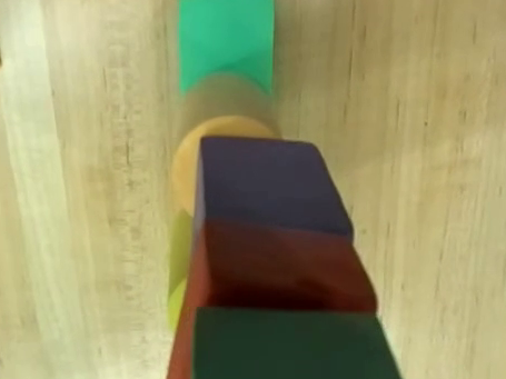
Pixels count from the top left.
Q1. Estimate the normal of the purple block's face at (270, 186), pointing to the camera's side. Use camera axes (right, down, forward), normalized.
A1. x=0.13, y=-0.93, z=-0.33

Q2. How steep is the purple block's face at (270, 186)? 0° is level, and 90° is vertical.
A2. 88°

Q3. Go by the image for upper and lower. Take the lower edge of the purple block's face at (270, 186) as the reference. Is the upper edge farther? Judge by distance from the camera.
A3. yes

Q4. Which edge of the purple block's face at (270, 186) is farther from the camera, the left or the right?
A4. the right edge

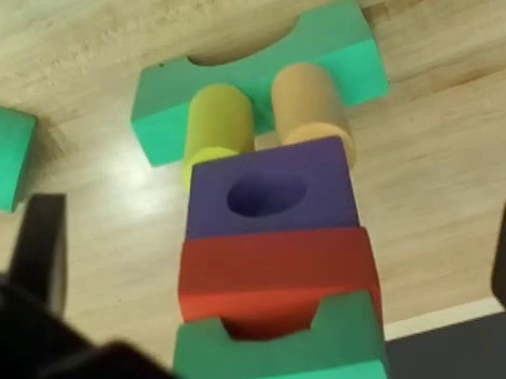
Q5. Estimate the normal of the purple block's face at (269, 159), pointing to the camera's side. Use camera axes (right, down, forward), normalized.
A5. x=-0.21, y=-0.80, z=-0.56

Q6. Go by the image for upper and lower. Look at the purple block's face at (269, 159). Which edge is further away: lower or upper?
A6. the upper edge

